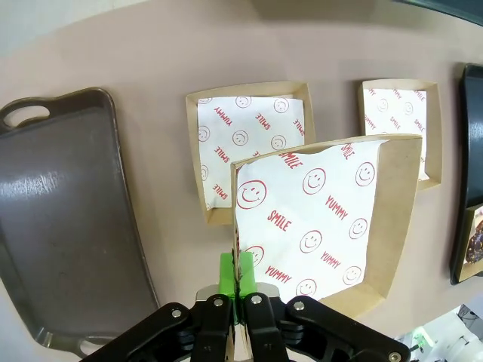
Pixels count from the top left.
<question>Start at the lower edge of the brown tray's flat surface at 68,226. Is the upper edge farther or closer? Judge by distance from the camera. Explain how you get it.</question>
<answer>Normal (right, down, forward): [0.06, 0.20, -0.98]
Result: closer</answer>
